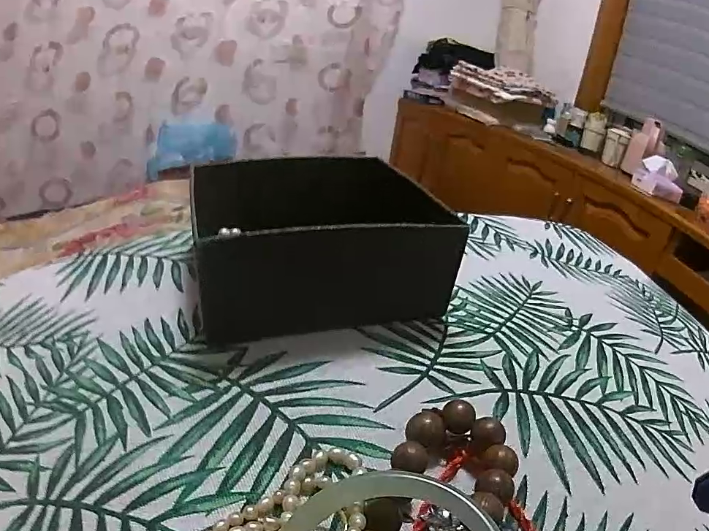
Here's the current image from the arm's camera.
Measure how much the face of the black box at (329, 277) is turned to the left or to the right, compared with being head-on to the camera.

19° right

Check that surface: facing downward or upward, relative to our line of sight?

down

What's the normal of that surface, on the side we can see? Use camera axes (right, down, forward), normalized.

(0.32, 0.49, -0.81)

